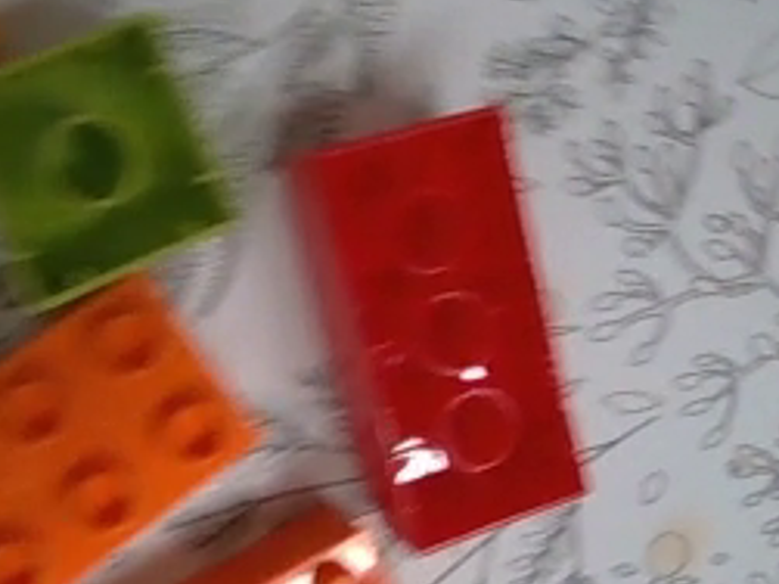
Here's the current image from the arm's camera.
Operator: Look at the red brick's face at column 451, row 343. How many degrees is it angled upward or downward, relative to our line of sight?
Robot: down by 7 degrees
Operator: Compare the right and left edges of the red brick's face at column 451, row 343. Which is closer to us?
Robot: left
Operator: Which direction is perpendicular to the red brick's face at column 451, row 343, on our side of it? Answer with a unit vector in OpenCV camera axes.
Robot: x=0.25, y=0.07, z=-0.97
